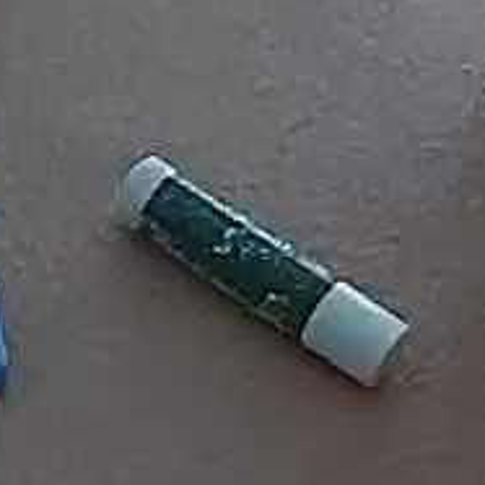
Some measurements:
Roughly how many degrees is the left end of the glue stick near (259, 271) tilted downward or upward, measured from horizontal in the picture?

Upward by 34 degrees

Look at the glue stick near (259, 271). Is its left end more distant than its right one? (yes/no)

Yes

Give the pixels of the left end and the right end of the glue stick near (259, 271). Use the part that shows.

(122, 177) and (397, 365)

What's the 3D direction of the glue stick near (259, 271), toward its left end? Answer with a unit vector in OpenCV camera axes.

(-0.80, -0.54, 0.26)

